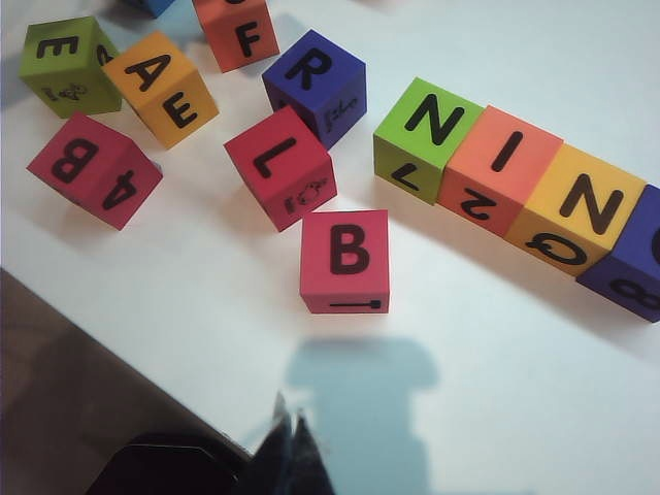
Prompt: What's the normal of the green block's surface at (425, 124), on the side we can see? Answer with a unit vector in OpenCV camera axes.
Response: [-0.11, -0.35, -0.93]

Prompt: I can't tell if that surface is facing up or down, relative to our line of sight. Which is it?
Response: up

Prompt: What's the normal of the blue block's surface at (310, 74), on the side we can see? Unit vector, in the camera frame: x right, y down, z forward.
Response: [-0.11, -0.35, -0.93]

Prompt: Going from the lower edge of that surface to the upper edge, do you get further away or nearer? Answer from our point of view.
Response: further away

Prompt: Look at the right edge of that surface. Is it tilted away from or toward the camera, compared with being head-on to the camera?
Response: toward

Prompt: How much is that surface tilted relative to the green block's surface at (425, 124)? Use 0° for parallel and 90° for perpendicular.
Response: 0 degrees

